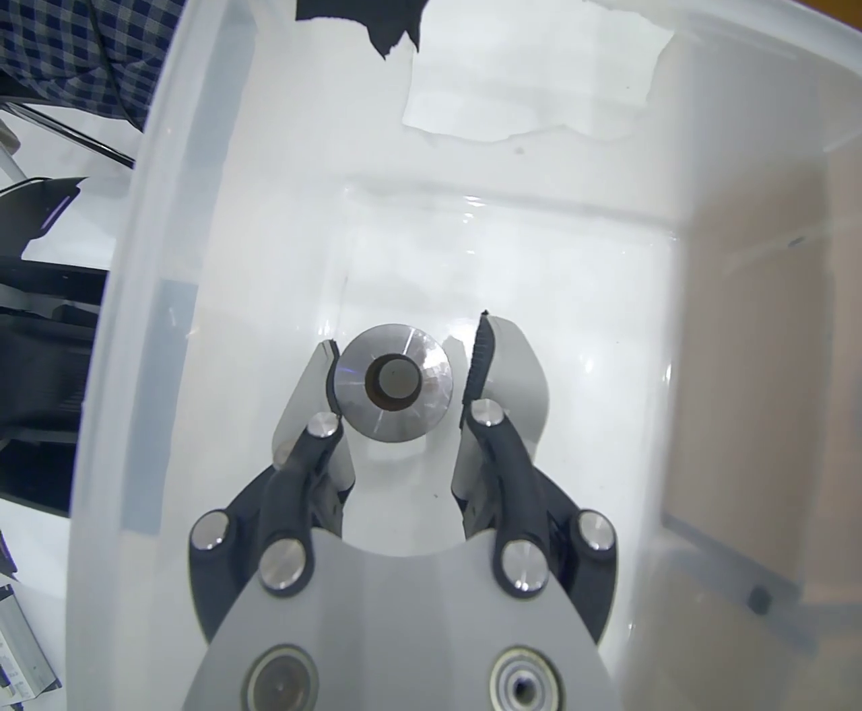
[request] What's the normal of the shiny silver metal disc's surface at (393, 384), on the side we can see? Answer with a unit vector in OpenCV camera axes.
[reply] [0.02, -0.08, -1.00]
